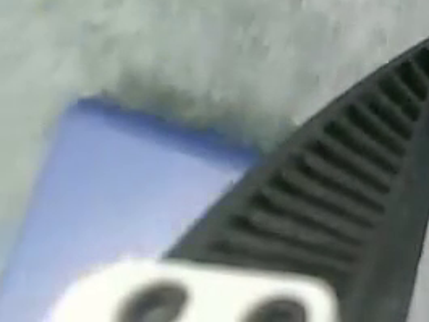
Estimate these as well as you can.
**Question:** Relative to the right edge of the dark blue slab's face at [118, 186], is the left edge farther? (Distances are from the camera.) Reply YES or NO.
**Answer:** YES

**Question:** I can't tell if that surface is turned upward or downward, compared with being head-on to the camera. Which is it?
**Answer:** downward

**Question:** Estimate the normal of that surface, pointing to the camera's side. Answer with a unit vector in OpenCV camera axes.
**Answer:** x=-0.35, y=0.29, z=-0.89

